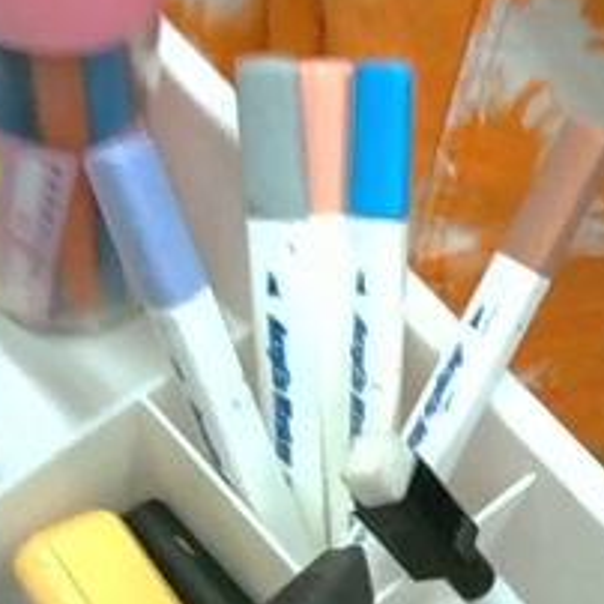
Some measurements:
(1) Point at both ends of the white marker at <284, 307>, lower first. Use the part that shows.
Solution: <306, 547> and <261, 58>
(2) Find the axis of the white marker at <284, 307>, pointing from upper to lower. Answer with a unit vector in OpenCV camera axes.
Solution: [0.07, 0.98, 0.19]
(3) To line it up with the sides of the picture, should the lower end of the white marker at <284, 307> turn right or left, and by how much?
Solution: Turn it 5 degrees left.
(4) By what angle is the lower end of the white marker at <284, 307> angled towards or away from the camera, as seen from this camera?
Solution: 11 degrees away from the camera.
